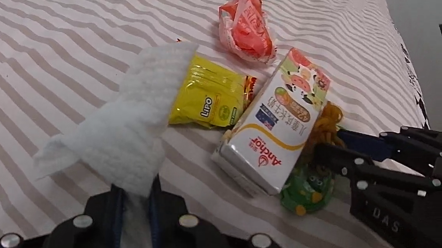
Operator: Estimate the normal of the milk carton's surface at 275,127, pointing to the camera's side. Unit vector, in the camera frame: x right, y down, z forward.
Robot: x=0.32, y=-0.37, z=-0.87
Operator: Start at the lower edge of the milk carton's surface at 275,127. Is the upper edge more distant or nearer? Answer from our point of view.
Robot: More distant.
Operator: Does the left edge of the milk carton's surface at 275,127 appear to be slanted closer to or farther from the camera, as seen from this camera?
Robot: Closer.
